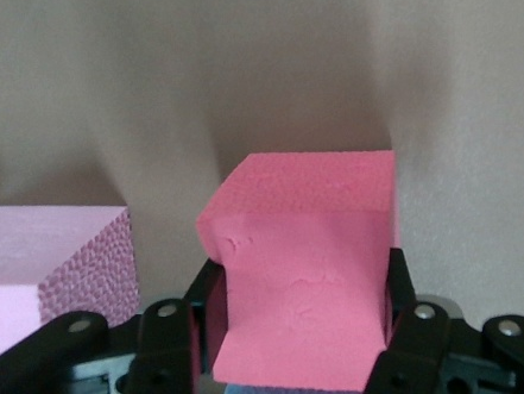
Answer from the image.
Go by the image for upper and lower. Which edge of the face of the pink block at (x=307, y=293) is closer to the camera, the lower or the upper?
The upper edge
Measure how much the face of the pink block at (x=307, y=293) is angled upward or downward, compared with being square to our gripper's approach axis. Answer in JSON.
{"direction": "down", "degrees": 7}
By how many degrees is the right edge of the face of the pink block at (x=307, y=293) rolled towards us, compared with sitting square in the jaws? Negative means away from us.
5
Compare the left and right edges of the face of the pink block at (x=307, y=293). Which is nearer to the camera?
The right edge
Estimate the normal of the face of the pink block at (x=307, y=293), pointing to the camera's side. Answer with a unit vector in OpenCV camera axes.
[-0.23, 0.37, -0.90]
